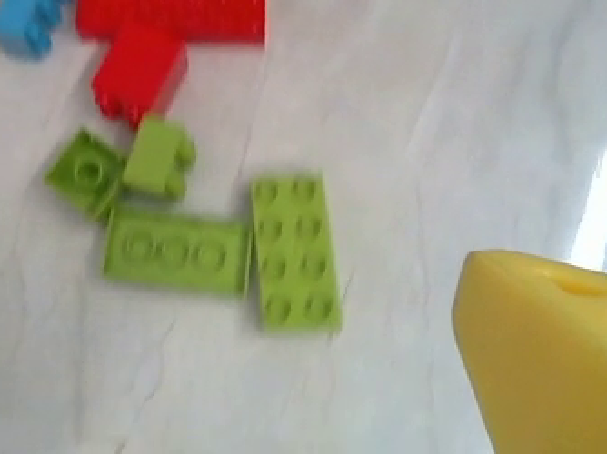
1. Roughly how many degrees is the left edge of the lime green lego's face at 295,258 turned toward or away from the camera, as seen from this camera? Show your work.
Normal (right, down, forward): (0.10, -0.19, -0.98)
Result: Toward by 5°
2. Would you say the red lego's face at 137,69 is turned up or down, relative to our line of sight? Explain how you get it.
Normal (right, down, forward): (0.07, -0.18, -0.98)
Result: Up
